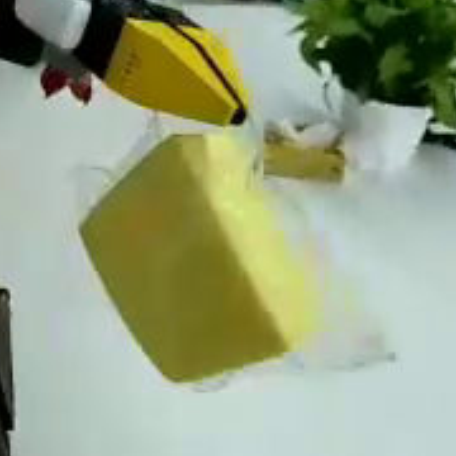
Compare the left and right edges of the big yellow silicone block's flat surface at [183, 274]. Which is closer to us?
Right
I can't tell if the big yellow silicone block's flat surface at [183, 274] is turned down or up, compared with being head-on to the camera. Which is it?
Down
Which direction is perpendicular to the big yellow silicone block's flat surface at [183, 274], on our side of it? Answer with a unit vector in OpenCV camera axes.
(-0.54, 0.13, -0.83)
